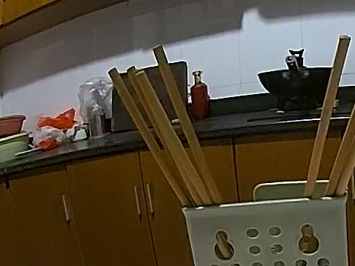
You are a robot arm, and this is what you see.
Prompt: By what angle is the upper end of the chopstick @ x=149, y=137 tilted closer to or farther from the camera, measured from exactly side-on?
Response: 4 degrees closer

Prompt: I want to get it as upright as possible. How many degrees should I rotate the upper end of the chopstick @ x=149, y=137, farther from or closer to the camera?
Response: turn it 2 degrees farther from the camera

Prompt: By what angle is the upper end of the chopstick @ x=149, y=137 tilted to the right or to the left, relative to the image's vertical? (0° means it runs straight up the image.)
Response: 29 degrees left

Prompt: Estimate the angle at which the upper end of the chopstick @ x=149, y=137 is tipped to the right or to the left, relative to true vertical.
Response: 23 degrees left

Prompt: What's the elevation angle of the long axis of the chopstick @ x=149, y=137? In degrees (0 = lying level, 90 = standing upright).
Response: 67 degrees

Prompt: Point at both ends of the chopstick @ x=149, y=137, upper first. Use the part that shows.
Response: x=112, y=68 and x=188, y=205

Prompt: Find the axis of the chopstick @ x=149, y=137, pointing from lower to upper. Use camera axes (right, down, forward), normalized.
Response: x=-0.49, y=-0.86, z=-0.10

